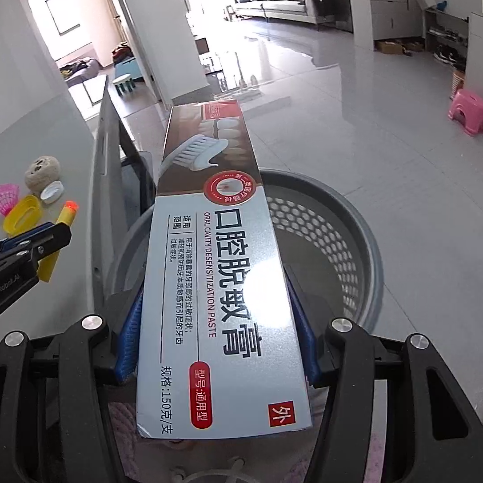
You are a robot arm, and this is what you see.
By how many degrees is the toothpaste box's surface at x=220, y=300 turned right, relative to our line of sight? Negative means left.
-4
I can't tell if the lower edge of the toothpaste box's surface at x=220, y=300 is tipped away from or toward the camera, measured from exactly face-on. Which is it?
toward the camera
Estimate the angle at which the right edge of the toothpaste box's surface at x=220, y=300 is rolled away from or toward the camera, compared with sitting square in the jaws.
5° toward the camera
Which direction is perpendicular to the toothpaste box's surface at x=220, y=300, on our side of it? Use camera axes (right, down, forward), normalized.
x=-0.01, y=-0.60, z=-0.80
